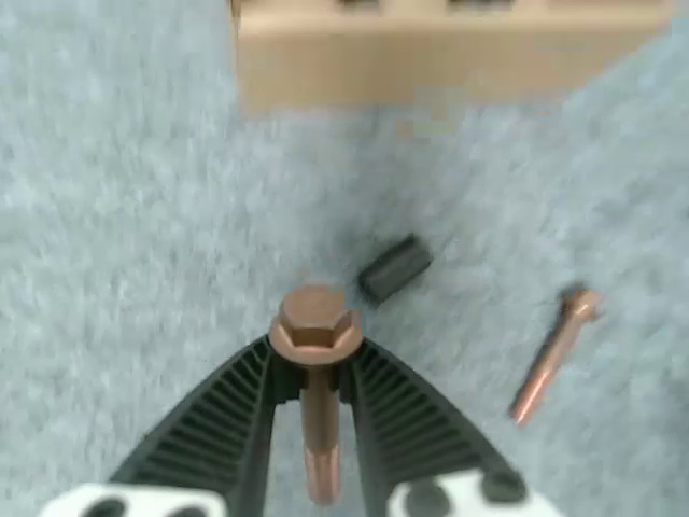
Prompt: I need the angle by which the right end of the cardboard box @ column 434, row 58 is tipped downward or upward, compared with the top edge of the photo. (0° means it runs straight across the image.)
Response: 2° upward

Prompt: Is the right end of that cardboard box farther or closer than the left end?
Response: Farther

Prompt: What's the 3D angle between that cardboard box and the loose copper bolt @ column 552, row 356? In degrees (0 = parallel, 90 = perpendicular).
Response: 49°

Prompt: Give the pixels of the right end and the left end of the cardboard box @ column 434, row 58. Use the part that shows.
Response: column 667, row 49 and column 233, row 67

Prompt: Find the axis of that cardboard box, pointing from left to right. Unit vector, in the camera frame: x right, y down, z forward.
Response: (0.98, -0.11, 0.17)

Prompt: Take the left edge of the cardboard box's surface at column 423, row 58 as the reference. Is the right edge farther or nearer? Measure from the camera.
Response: Farther

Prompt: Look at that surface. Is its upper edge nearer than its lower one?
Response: Yes

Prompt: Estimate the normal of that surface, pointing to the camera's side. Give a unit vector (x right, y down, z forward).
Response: (0.13, 0.98, -0.12)

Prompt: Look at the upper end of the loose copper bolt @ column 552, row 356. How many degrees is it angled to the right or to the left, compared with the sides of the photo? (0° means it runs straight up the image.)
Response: 30° to the right

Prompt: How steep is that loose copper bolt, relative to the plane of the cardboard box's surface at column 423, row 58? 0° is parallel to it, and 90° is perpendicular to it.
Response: 49°

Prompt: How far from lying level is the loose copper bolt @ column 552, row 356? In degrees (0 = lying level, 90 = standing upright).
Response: 5°

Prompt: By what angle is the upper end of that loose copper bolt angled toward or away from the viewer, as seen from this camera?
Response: 11° away from the viewer

